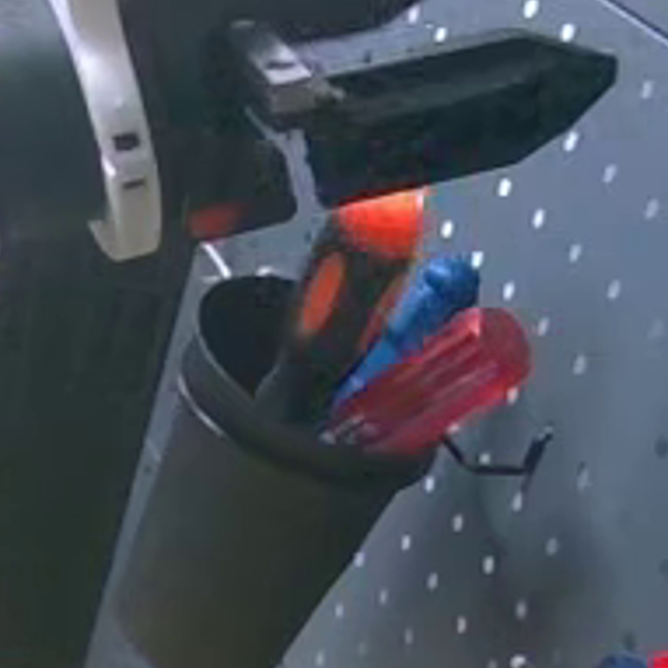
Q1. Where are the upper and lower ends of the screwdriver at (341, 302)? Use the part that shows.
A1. (403, 180) and (281, 420)

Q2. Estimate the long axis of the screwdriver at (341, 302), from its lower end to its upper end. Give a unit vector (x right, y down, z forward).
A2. (0.37, -0.69, -0.63)

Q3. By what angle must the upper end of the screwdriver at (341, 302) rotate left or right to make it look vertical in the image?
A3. Turn it 27° left.

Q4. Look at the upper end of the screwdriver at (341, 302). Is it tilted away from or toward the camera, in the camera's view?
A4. Toward.

